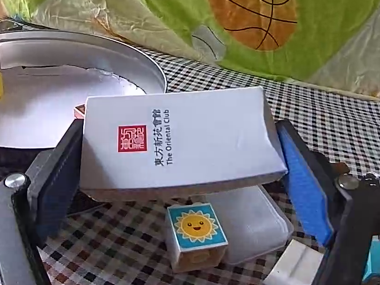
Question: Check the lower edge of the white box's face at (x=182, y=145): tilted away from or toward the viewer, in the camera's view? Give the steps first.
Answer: Normal (right, down, forward): [0.00, -0.38, -0.93]
Result: toward

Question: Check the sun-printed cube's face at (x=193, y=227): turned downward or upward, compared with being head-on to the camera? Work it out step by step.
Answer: Normal (right, down, forward): [0.16, -0.79, -0.59]
Result: up

